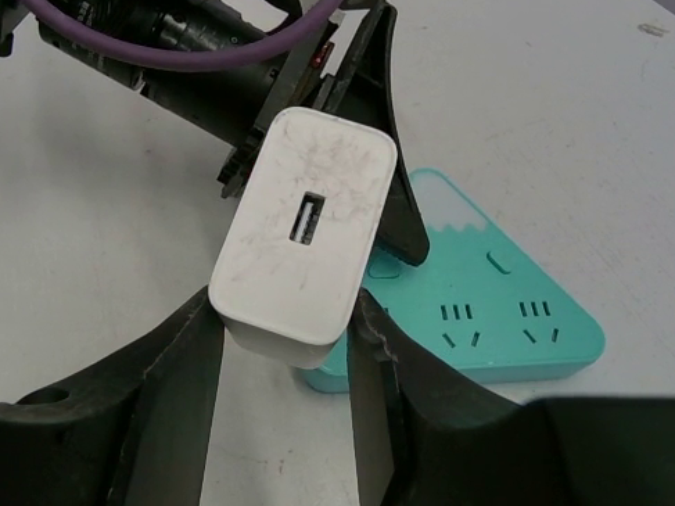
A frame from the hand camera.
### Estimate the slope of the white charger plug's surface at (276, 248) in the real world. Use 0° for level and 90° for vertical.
23 degrees

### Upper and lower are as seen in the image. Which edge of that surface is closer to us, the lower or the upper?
lower

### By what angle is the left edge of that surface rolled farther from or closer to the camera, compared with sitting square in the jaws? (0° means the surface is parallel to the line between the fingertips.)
closer by 1 degree

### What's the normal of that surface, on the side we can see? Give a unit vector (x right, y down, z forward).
[0.08, -0.27, -0.96]

